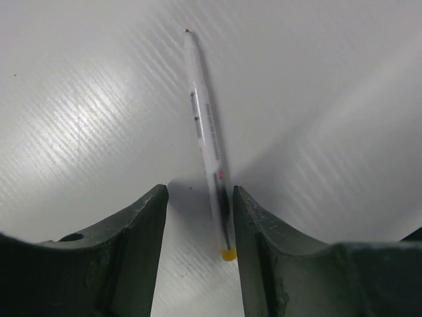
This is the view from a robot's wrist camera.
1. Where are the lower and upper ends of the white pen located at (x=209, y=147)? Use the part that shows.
(x=230, y=260) and (x=187, y=29)
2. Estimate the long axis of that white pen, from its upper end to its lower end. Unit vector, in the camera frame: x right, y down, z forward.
x=0.19, y=0.98, z=0.10
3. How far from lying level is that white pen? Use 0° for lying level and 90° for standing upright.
2 degrees
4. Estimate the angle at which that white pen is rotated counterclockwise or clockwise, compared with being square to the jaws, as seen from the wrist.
14 degrees counterclockwise
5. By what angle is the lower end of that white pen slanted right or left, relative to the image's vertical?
11 degrees right
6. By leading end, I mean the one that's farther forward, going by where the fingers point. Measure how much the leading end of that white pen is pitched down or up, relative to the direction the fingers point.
47 degrees up
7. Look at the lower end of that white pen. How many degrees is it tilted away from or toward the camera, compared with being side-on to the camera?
4 degrees away from the camera
